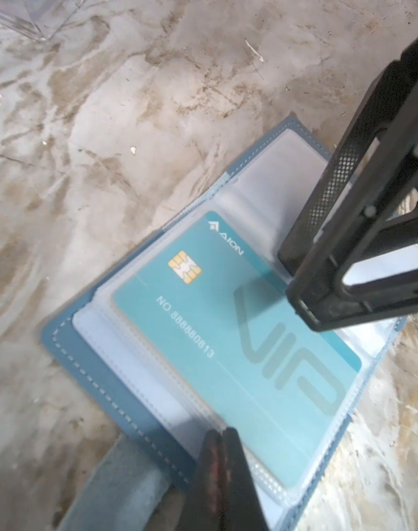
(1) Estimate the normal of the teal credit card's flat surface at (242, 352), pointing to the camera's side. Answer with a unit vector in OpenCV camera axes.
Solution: x=0.23, y=-0.40, z=-0.89
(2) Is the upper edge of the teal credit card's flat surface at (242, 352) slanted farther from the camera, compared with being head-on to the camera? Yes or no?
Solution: yes
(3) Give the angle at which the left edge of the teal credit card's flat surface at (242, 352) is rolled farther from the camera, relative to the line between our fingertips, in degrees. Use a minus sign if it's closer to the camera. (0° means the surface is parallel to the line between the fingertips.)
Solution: -15
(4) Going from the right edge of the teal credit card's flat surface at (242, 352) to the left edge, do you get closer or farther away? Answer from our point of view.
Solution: closer
